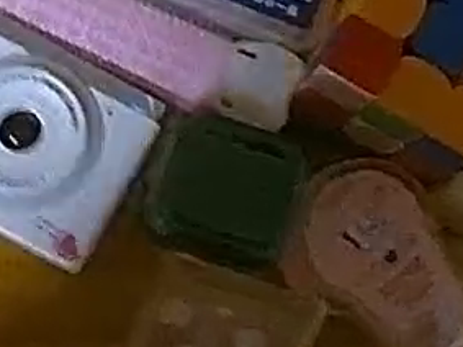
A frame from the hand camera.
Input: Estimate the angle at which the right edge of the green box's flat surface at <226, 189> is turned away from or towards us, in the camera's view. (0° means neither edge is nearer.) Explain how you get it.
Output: Normal (right, down, forward): [0.22, -0.13, -0.97]
Result: Away from us by 13°.
